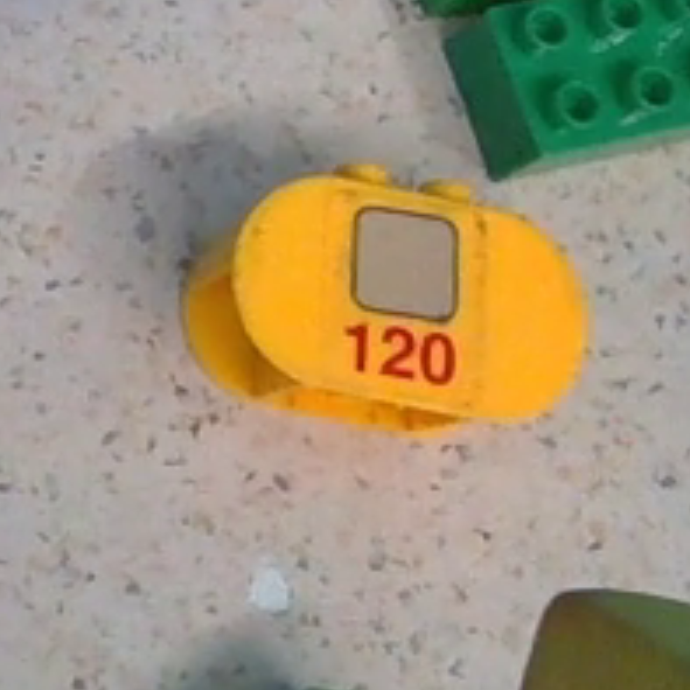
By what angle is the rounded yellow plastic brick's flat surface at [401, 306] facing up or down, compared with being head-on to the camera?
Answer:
11° up
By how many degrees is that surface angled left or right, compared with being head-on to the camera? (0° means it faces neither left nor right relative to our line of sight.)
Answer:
25° right
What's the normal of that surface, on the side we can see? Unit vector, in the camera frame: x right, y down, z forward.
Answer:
[0.38, -0.14, -0.91]
